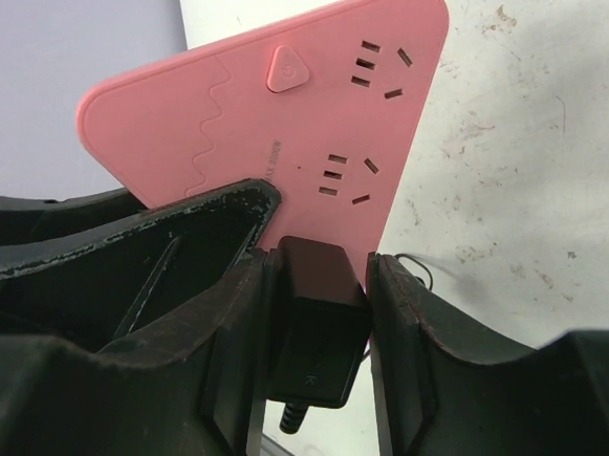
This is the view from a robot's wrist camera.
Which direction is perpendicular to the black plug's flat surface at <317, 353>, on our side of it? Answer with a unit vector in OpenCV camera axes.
(0.11, 0.31, -0.94)
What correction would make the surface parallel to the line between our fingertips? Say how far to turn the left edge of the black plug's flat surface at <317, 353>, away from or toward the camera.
Turn it away from the camera by 9°.
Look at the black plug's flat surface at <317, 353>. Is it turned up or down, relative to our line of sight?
Down.
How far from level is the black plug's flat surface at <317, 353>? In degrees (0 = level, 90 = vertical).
66°.
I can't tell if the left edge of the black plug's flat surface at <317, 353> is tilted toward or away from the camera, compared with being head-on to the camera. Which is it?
Toward the camera.
